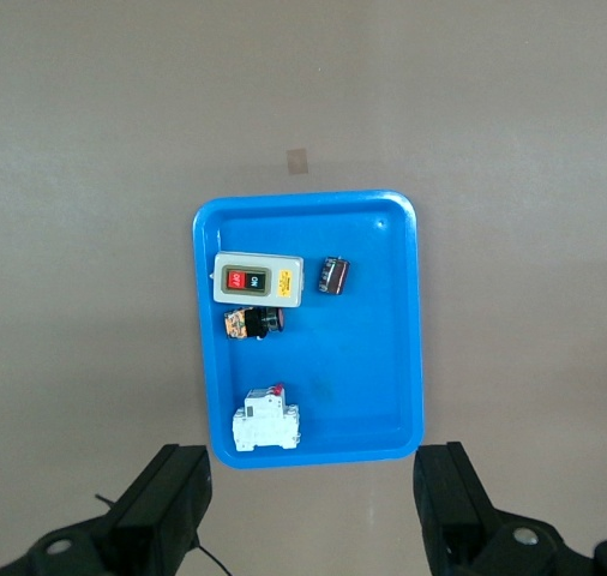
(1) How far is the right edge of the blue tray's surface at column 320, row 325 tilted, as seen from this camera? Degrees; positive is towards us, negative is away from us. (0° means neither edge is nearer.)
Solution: 1
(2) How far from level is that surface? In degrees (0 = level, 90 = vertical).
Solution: 0 degrees
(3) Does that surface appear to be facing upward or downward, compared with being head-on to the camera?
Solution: downward
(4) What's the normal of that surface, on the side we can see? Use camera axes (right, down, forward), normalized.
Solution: [-0.05, 0.10, -0.99]
